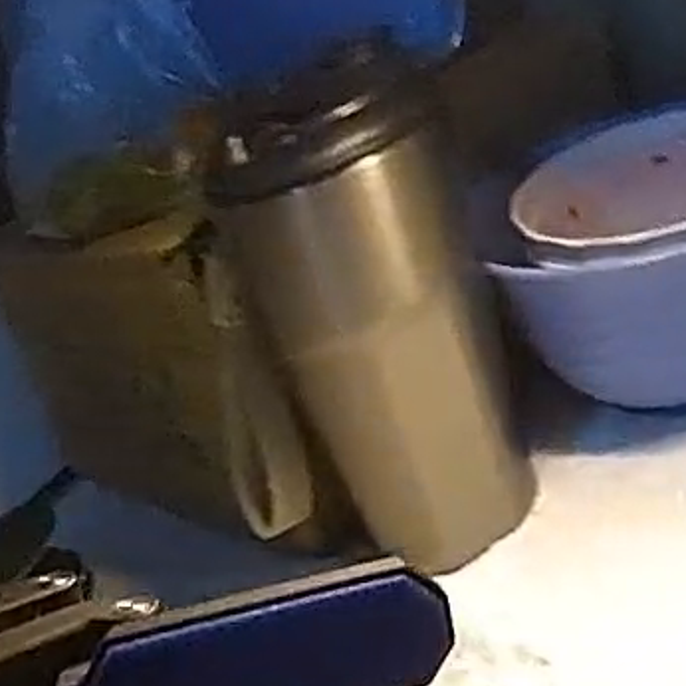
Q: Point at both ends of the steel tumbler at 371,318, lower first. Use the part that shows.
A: 471,562 and 293,68
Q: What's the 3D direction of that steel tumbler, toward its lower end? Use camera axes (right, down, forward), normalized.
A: [0.37, 0.84, 0.38]
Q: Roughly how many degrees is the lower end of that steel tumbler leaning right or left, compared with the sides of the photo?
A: 20 degrees right
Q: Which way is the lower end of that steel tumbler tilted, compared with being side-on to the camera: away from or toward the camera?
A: away
